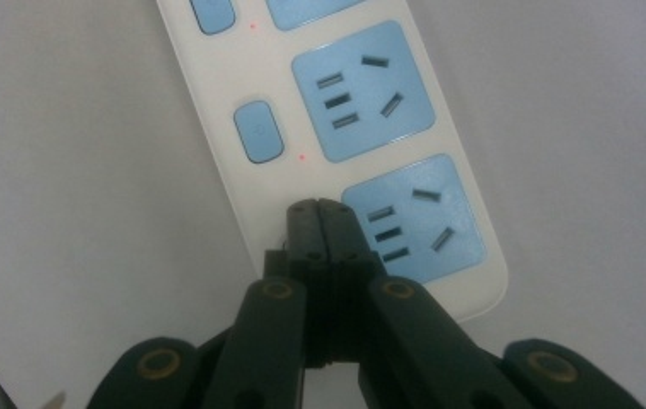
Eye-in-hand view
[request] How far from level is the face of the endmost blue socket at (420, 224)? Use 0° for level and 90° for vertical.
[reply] 1°
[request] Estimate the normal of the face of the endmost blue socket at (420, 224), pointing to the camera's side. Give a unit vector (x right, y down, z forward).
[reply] x=0.05, y=0.01, z=-1.00
